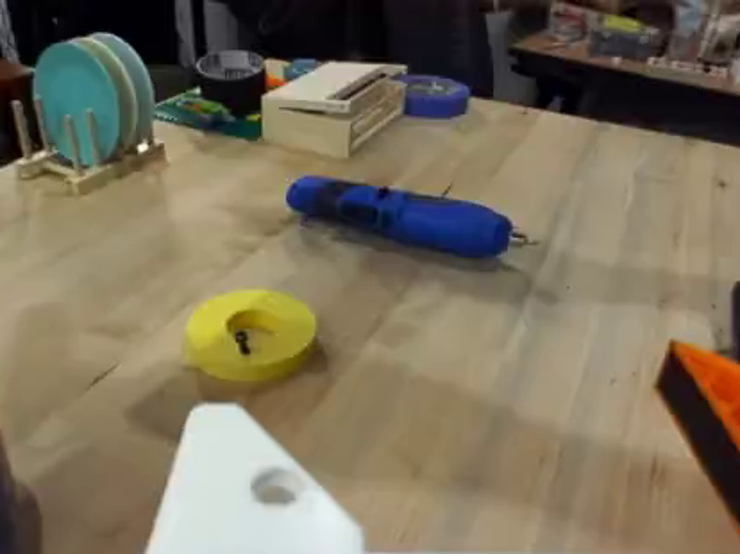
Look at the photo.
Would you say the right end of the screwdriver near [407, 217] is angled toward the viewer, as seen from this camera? Yes.
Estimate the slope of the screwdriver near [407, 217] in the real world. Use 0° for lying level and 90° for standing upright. 1 degree.
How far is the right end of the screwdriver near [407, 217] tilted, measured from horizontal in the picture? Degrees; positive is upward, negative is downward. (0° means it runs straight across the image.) -12
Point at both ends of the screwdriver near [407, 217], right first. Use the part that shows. [529, 243] and [287, 191]
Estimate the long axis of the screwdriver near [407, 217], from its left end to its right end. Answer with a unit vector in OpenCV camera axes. x=0.92, y=0.23, z=-0.33
